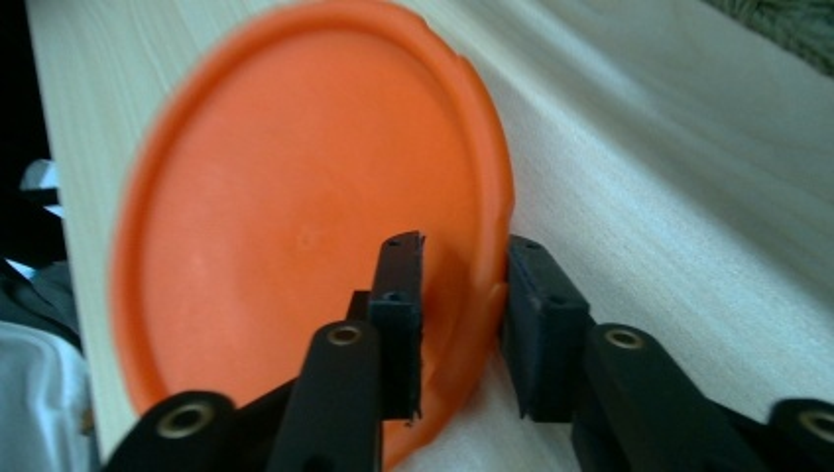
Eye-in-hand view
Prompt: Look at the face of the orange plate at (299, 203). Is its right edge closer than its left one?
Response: Yes.

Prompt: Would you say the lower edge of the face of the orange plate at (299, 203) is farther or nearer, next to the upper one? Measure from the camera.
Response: Nearer.

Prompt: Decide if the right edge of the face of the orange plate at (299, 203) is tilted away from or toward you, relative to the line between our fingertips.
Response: Toward.

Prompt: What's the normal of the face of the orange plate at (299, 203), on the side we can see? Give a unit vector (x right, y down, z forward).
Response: x=-0.40, y=-0.25, z=-0.88

